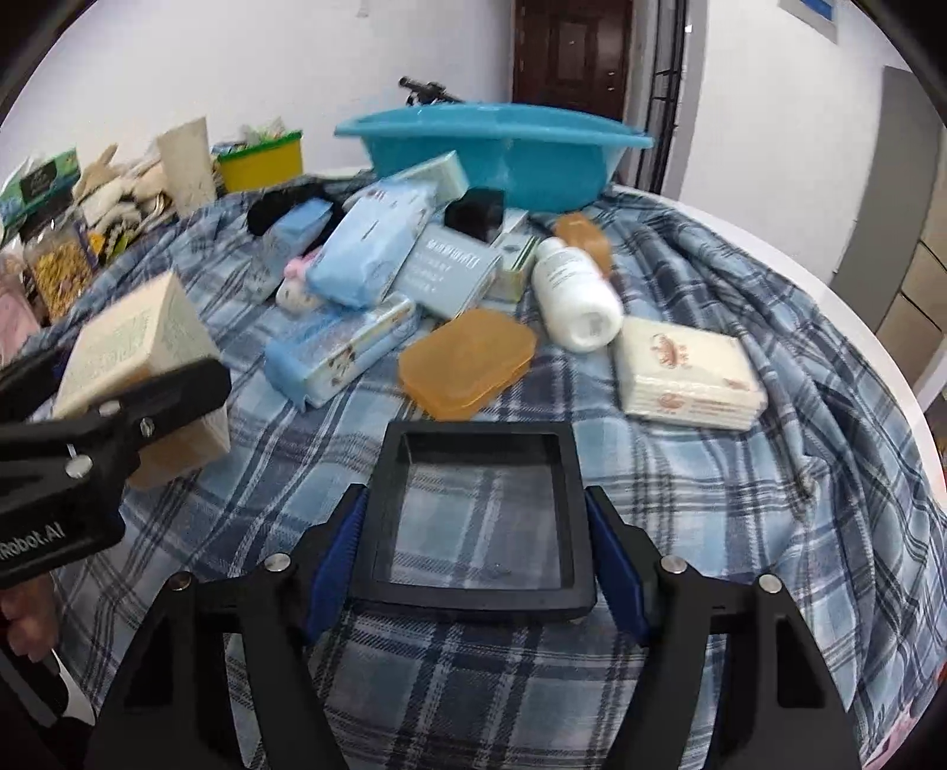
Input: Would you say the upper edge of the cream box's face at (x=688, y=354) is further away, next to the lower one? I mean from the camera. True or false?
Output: True
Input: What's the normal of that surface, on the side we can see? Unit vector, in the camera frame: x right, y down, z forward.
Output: [-0.02, -0.68, -0.73]
